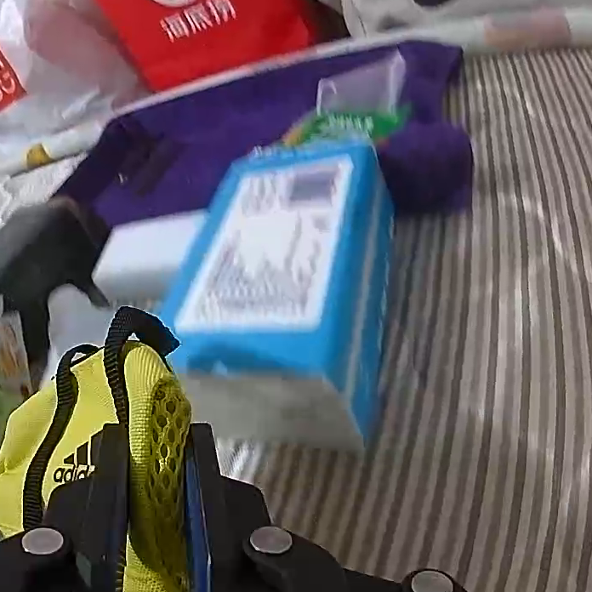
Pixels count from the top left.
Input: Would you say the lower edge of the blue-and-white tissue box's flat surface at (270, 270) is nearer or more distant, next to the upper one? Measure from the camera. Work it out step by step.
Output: Normal (right, down, forward): (-0.30, -0.69, -0.66)
Result: Nearer
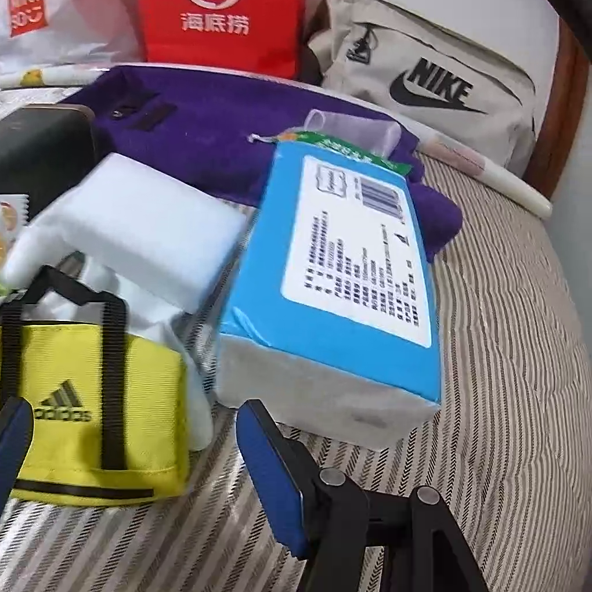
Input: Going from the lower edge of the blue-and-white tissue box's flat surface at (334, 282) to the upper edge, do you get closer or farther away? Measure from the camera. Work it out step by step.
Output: Normal (right, down, forward): (0.25, -0.63, -0.74)
Result: Farther away
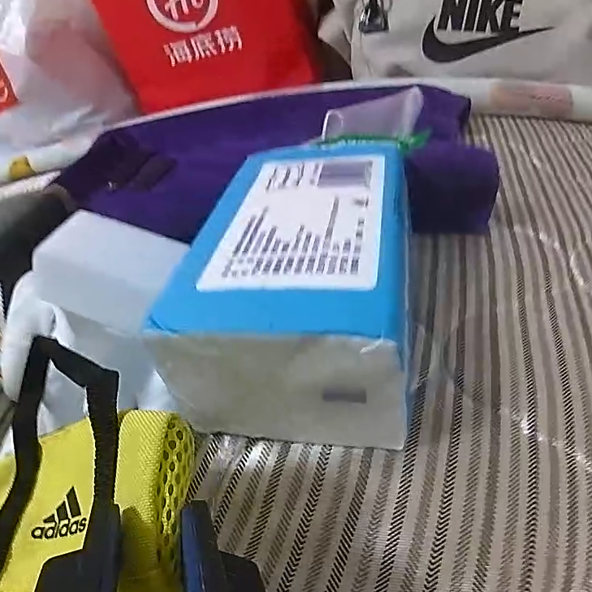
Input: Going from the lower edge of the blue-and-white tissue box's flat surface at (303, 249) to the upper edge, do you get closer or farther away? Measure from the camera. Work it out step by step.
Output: Normal (right, down, forward): (-0.17, -0.79, -0.59)
Result: Farther away
